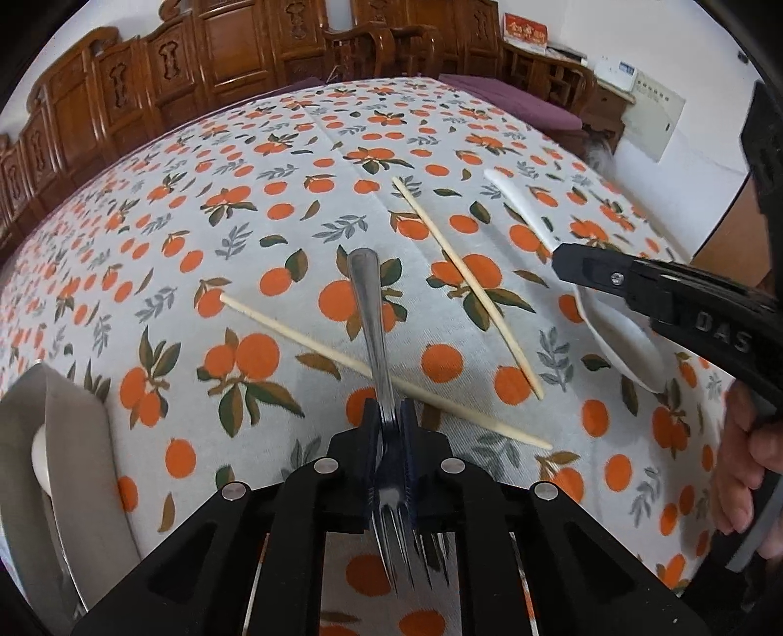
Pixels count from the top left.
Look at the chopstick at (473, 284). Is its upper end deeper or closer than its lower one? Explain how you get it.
Ends: upper (392, 177); lower (544, 398)
Axis, lower to upper (right, down, forward): (-0.39, -0.79, 0.47)
Result: Deeper
